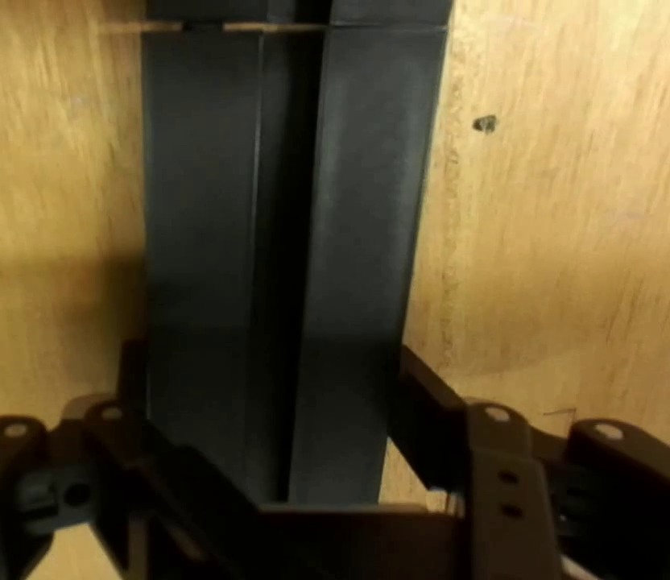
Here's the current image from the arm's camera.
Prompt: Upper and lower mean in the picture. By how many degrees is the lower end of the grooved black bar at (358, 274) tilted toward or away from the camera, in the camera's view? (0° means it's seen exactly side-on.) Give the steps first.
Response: Ends: lower (335, 510); upper (383, 25)
Axis, upper to lower (right, down, forward): x=-0.08, y=0.94, z=0.33
Result: away by 21°

